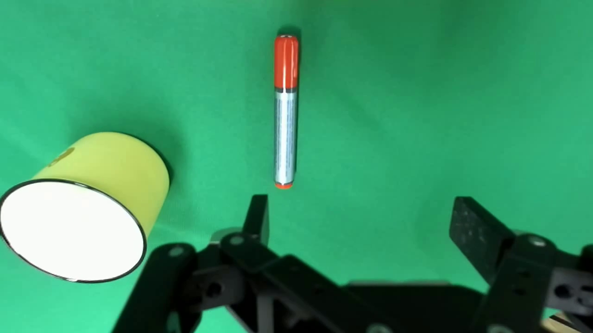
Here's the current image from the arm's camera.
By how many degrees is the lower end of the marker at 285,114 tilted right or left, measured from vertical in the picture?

1° left

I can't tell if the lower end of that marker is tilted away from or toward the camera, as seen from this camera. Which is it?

Away from the camera

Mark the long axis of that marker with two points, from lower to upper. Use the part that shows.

284,188 and 287,35

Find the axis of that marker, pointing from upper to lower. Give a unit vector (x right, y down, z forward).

[-0.03, 0.82, 0.57]

